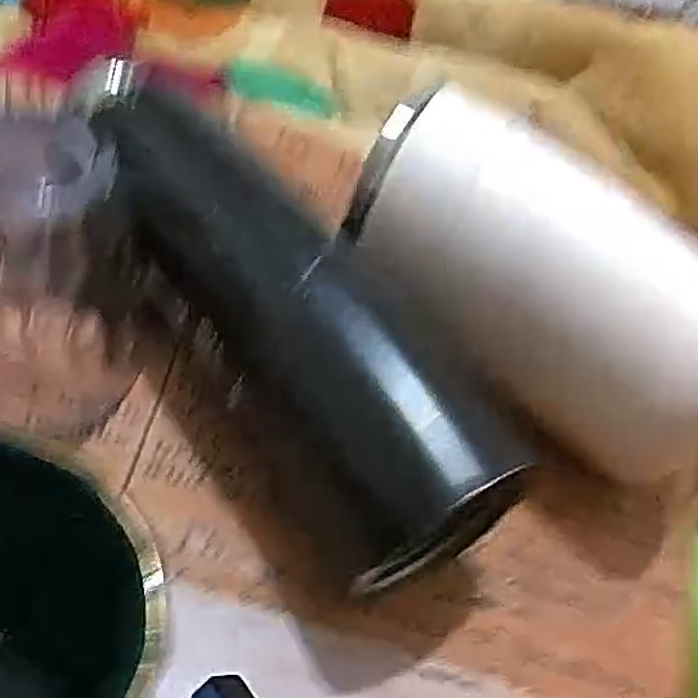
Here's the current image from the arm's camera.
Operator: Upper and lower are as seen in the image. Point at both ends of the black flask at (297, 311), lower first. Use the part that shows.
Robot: (465, 550) and (101, 93)
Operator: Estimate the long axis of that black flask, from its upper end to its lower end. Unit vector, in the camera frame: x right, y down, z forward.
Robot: x=0.57, y=0.71, z=-0.41
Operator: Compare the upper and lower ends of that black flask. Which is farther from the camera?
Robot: upper
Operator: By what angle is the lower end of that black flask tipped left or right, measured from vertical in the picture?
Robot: 39 degrees right
